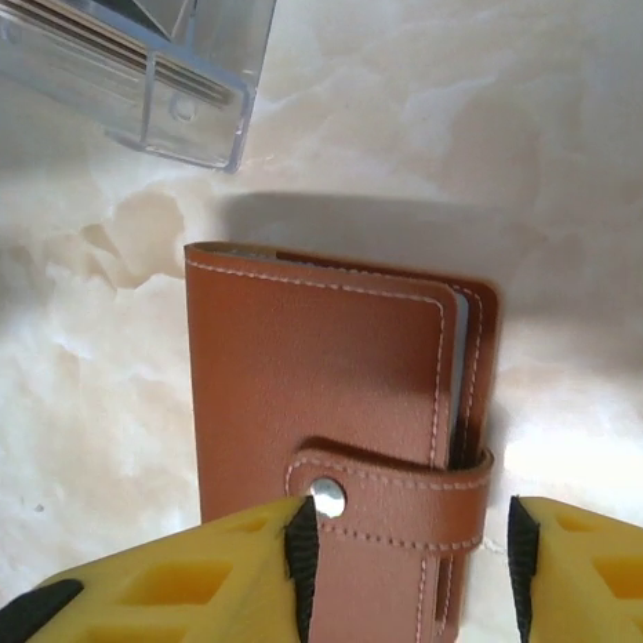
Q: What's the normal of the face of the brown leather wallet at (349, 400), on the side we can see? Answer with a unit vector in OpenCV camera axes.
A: [-0.50, 0.26, -0.83]
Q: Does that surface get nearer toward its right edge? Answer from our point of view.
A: yes
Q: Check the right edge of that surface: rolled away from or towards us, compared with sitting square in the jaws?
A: towards
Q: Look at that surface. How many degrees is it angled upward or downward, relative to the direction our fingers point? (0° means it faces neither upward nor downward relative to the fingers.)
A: up by 10°
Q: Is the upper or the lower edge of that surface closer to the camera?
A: upper
